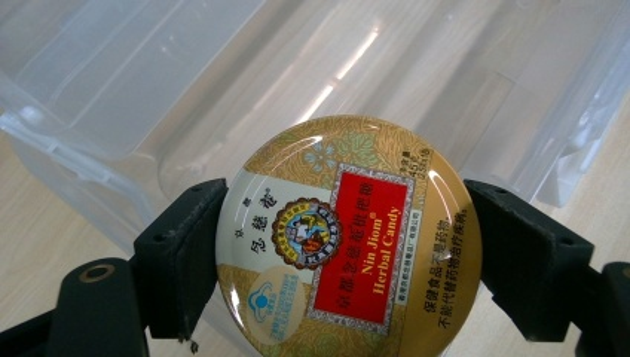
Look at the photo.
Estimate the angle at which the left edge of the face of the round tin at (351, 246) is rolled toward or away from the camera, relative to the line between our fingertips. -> 1° away
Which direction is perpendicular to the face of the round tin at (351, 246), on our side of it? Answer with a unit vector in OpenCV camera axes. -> (-0.01, -0.11, -0.99)
